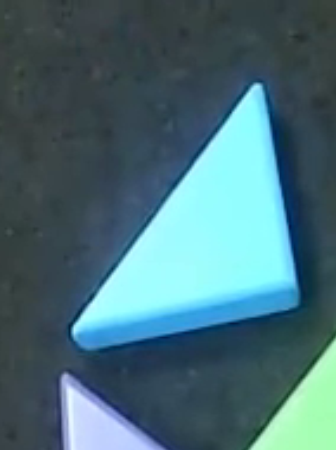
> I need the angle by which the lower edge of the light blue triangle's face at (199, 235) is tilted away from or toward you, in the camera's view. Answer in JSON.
{"direction": "toward", "degrees": 29}
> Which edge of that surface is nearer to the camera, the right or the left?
Right
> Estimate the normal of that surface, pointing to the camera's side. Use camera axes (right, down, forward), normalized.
[-0.22, -0.48, -0.85]
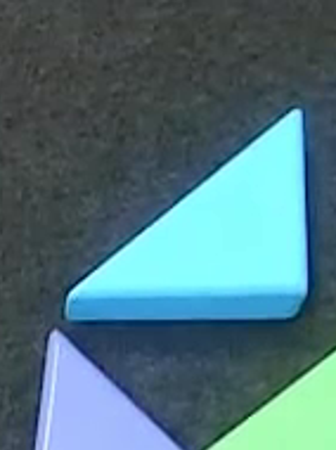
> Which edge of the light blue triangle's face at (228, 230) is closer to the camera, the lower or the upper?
Lower
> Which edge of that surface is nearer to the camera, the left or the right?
Left
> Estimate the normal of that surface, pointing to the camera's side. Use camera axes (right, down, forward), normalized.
[0.08, -0.58, -0.81]
